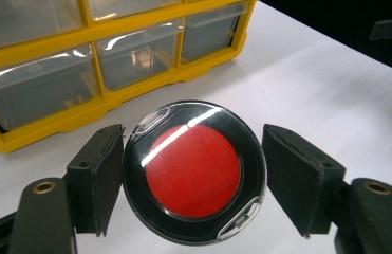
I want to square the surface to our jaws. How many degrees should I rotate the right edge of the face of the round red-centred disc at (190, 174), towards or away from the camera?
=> 0°
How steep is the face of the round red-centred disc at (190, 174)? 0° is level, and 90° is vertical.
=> 20°
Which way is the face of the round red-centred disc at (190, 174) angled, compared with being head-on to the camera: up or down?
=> up
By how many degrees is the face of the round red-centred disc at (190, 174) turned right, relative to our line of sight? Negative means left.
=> 6
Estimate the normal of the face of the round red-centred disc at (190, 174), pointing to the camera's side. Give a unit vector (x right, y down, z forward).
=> x=0.12, y=-0.33, z=-0.94
